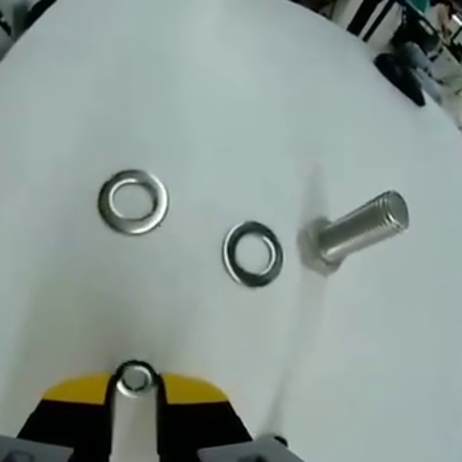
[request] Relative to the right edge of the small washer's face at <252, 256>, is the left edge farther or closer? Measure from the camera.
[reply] Closer.
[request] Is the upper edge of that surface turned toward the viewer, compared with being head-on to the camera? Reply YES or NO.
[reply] NO
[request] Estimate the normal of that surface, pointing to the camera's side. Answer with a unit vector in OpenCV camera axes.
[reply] (0.36, -0.30, -0.88)
